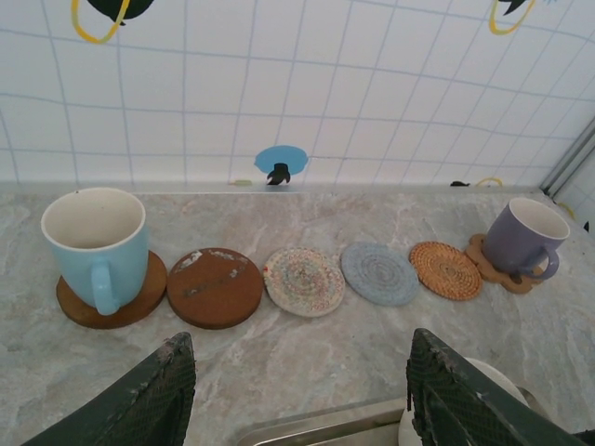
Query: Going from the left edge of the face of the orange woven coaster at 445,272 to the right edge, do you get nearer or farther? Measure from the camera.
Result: Farther.
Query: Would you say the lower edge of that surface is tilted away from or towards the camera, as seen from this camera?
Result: Towards.
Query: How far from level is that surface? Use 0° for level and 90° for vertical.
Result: 1°.
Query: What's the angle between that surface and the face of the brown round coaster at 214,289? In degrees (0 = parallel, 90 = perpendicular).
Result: 0°.
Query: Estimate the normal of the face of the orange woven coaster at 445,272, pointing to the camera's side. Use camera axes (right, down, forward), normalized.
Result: [0.20, -0.72, -0.67]
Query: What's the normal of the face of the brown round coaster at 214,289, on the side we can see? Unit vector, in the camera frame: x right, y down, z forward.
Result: [0.20, -0.72, -0.66]
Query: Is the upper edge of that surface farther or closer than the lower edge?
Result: Farther.
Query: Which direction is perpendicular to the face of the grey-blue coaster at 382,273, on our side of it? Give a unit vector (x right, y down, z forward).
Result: [0.19, -0.72, -0.67]
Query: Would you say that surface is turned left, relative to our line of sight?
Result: No.
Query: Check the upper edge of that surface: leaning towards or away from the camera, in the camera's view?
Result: Away.
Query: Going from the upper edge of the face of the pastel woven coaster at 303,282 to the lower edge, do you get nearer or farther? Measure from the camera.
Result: Nearer.
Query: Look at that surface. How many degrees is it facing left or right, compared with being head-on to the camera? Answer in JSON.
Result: {"direction": "right", "degrees": 16}
